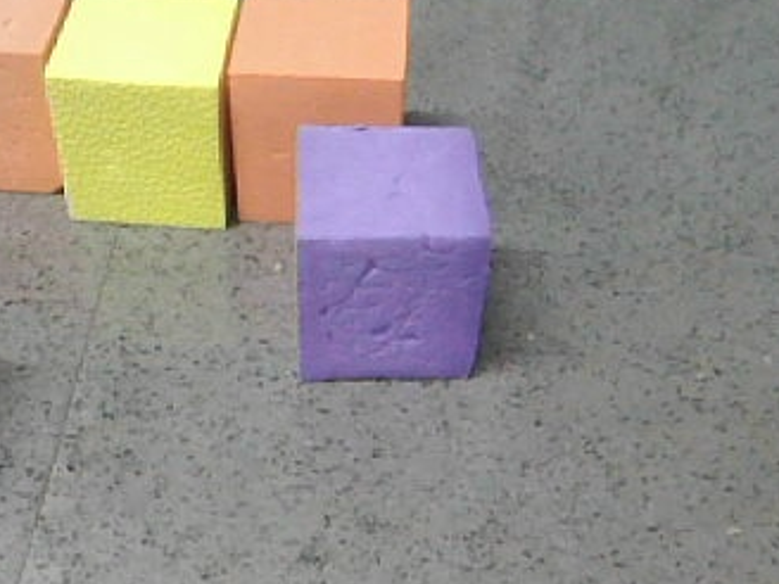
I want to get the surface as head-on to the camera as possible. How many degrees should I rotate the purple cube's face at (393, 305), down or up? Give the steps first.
Normal (right, down, forward): [0.06, 0.65, -0.76]
Result: Turn it 41° up.
